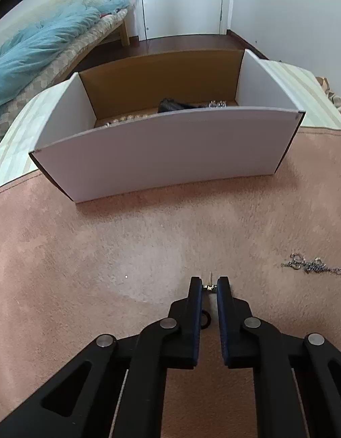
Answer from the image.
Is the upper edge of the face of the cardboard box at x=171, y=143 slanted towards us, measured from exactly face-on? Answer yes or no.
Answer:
yes
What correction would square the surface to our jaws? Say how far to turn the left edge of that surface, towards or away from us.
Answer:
turn it 11 degrees away from us
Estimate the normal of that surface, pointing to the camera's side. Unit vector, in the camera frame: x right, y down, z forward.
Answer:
(0.12, 0.90, -0.42)
